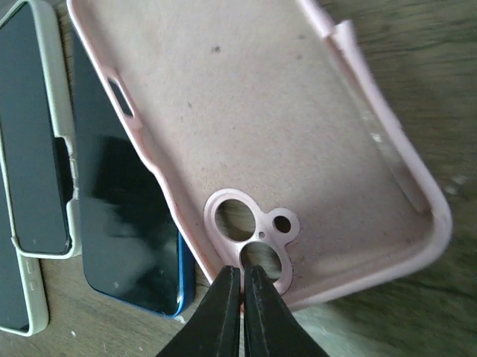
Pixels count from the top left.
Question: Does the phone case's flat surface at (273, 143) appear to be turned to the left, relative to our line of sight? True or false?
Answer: True.

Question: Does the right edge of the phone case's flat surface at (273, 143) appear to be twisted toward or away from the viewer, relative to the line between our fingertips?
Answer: Toward.

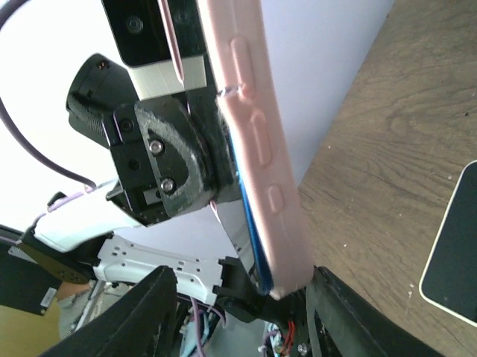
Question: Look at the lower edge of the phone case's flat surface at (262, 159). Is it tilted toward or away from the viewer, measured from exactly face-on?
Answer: Away.

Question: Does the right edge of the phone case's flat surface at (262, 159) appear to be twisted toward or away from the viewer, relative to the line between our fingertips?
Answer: Away.

